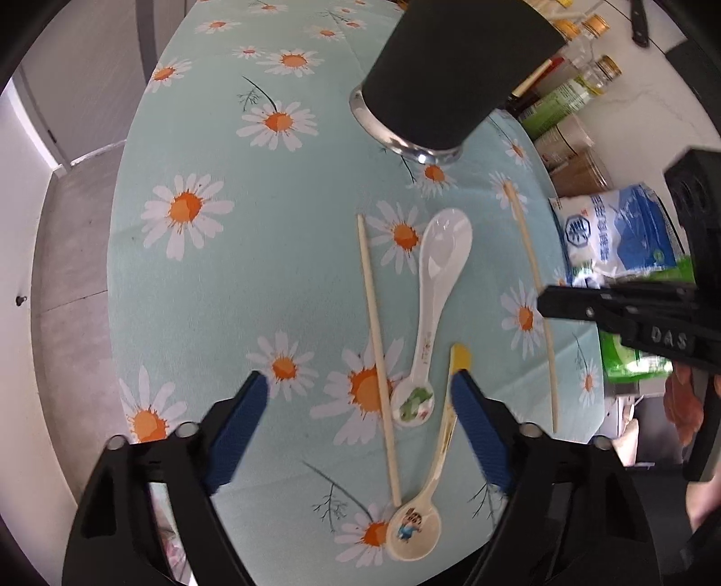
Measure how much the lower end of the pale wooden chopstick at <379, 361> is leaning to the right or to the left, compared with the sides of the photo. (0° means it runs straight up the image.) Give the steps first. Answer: Ends: lower <397, 507>; upper <359, 214>
Result: 8 deg right
